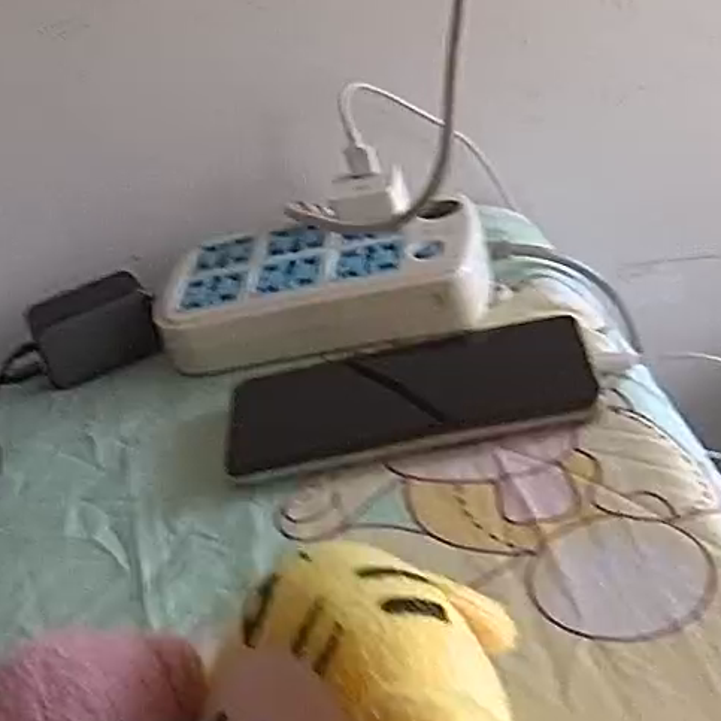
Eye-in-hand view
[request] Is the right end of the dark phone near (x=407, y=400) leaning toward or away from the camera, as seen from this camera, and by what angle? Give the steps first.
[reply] Ends: right (x=595, y=362); left (x=219, y=442)
Axis, left to right (right, down, forward): x=0.97, y=-0.23, z=-0.08
Result: Toward by 3°.
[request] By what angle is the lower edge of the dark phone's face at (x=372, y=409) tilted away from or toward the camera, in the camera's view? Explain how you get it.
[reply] Normal (right, down, forward): x=-0.23, y=-0.83, z=-0.51
Result: Toward by 56°.
